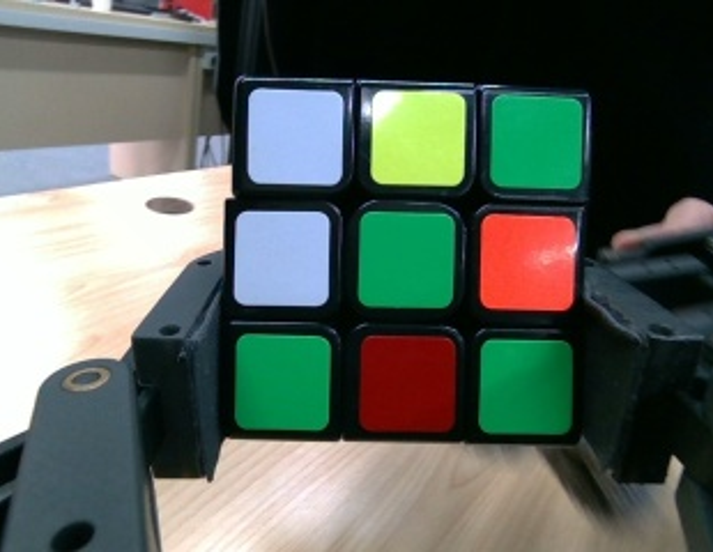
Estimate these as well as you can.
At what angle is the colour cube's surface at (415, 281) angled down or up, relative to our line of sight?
down by 3 deg
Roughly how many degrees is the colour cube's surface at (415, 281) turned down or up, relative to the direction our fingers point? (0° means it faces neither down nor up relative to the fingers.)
up by 15 deg
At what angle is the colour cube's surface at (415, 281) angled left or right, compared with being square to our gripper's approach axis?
left by 1 deg
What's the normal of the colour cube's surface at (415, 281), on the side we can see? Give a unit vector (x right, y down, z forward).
[0.02, 0.04, -1.00]
